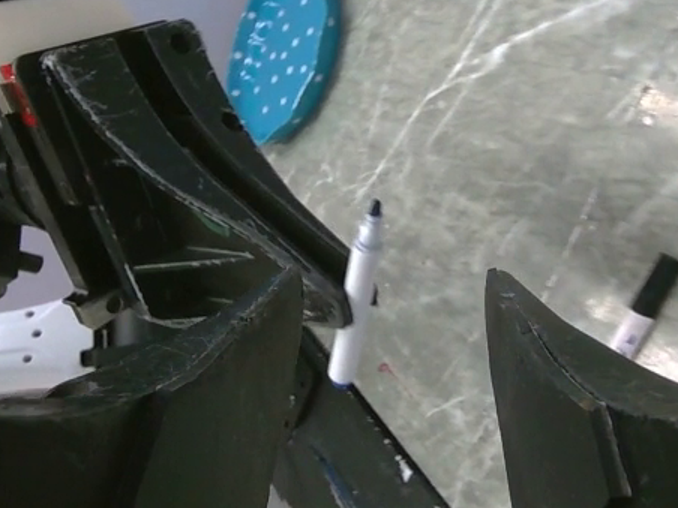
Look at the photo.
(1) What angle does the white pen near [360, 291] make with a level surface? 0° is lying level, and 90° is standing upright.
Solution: 20°.
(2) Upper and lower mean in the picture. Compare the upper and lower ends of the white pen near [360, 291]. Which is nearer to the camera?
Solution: The upper end.
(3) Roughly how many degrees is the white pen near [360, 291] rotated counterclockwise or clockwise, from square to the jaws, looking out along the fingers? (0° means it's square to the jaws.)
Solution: 12° clockwise.
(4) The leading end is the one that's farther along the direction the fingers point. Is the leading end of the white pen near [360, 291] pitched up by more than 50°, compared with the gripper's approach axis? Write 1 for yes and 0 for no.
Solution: 1
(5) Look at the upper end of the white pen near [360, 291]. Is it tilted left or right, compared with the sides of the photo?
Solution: Right.
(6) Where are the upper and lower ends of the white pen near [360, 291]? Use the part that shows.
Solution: [377, 200] and [342, 387]
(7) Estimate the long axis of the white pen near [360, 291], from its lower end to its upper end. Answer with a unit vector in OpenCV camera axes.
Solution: [0.12, -0.78, -0.62]
